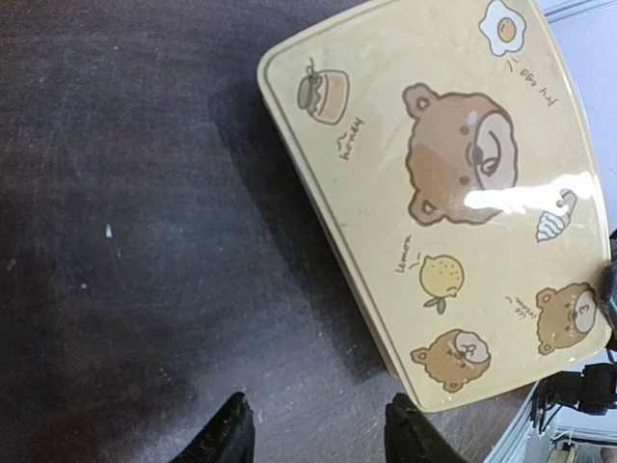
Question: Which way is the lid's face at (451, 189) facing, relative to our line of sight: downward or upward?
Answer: Downward

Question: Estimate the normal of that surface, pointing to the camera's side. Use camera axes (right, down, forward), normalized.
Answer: [-0.24, 0.27, -0.93]

